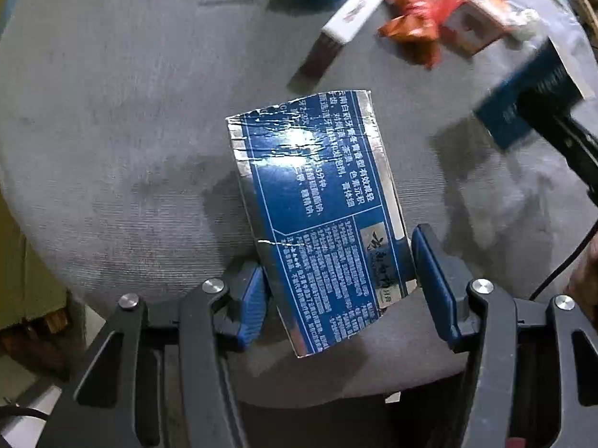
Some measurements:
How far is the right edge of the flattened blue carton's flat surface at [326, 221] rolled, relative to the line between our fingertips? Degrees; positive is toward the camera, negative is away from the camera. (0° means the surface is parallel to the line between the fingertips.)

-19

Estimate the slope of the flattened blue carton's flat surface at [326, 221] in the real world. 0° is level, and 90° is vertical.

7°

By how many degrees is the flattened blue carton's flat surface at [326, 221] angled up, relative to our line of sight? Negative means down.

-5

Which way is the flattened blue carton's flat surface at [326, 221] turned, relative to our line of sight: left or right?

right

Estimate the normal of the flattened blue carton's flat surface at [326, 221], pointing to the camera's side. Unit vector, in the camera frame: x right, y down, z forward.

x=0.19, y=0.10, z=-0.98

